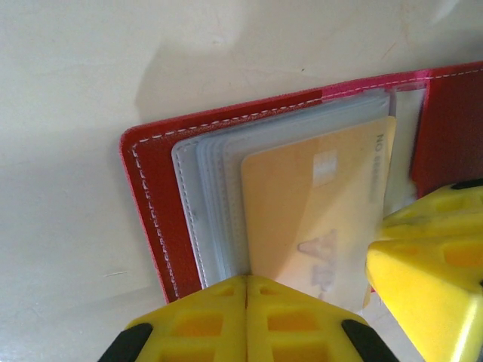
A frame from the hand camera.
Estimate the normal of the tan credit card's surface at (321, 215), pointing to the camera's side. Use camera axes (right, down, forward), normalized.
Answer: x=0.42, y=0.36, z=-0.83
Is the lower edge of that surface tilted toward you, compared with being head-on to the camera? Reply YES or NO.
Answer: NO
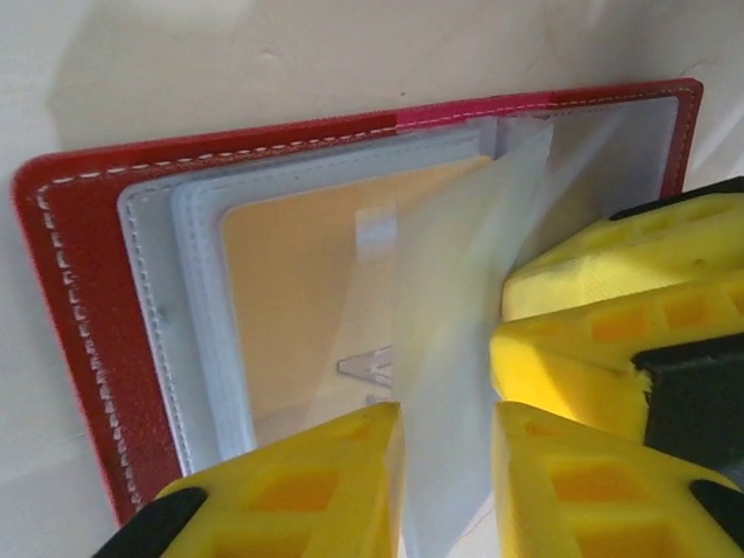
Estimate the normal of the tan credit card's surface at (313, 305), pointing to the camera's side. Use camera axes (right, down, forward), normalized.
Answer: x=0.54, y=0.37, z=-0.76
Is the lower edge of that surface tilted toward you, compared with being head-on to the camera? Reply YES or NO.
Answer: NO
